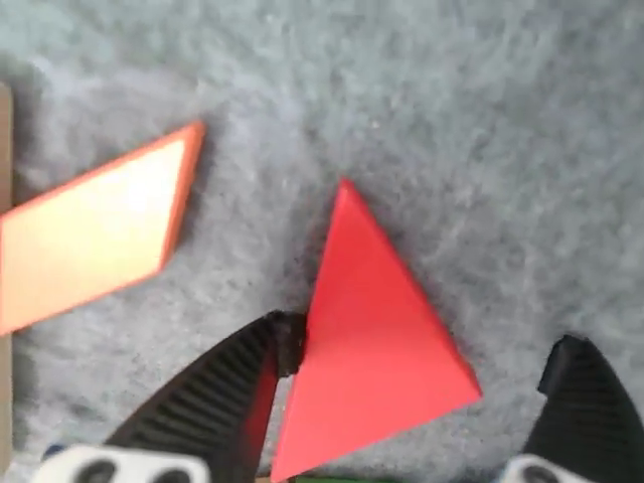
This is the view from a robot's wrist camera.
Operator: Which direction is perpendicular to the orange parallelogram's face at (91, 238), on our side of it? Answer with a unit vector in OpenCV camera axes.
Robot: (-0.02, 0.43, -0.90)
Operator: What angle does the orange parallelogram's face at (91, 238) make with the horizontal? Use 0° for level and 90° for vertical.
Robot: 4 deg.
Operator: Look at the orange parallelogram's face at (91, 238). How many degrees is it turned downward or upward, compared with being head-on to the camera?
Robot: Downward by 28 deg.
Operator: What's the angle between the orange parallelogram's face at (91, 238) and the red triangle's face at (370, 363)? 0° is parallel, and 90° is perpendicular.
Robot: 9 deg.
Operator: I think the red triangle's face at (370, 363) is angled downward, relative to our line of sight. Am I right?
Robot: Yes.
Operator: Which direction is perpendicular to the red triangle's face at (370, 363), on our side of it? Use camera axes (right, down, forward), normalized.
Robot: (-0.17, 0.44, -0.88)
